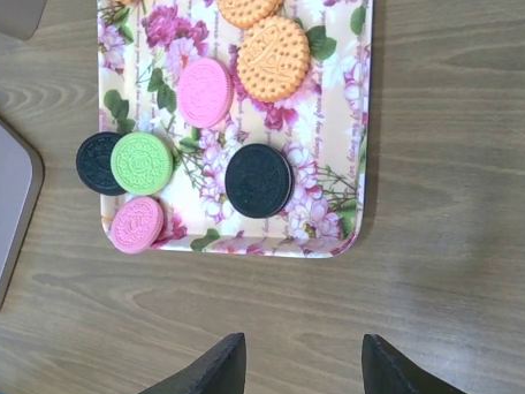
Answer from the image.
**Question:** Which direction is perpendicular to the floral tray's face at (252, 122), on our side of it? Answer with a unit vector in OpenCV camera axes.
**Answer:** (-0.54, -0.06, -0.84)

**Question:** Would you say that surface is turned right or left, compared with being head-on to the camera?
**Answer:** Left

